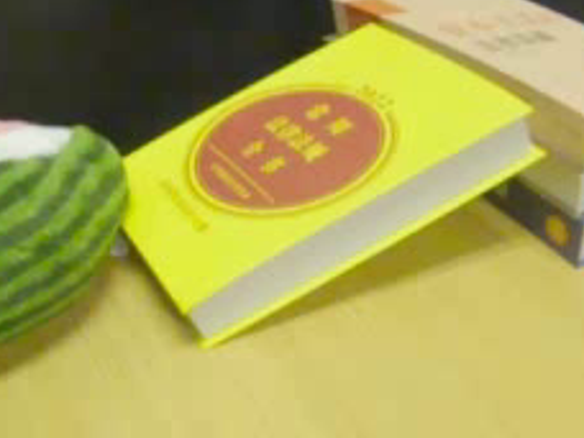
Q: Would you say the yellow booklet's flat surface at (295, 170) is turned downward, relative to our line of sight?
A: no
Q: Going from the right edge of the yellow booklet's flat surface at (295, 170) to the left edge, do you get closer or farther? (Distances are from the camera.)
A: farther
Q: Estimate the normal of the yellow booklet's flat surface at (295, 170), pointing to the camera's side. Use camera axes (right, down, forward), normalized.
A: [-0.27, -0.69, -0.67]
